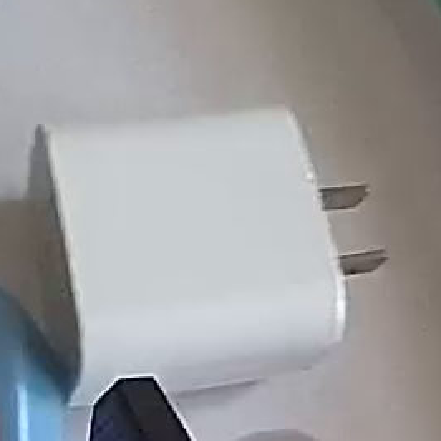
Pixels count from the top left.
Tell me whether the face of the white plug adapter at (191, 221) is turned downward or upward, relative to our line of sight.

Upward.

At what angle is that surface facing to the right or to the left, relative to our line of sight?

17 degrees to the right.

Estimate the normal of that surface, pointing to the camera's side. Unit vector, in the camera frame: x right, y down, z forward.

x=0.29, y=-0.42, z=-0.86

